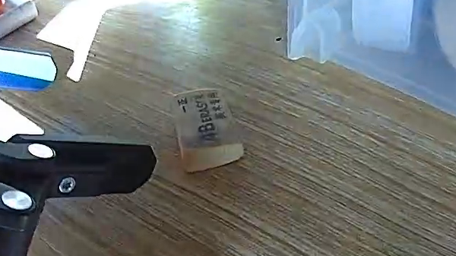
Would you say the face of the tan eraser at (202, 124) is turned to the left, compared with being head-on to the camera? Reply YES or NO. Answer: YES
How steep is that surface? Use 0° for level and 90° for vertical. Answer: 1°
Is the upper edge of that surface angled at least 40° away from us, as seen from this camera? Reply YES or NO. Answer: YES
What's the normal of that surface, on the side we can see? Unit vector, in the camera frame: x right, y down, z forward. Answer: x=-0.08, y=-0.76, z=-0.65
